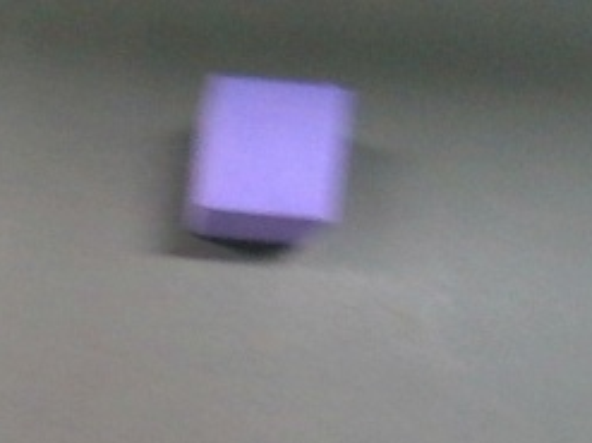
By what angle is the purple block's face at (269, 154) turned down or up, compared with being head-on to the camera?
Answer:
Up by 18 degrees
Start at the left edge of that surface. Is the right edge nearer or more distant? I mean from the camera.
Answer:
More distant
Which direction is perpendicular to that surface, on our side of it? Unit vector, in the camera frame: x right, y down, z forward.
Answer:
x=0.21, y=-0.24, z=-0.95
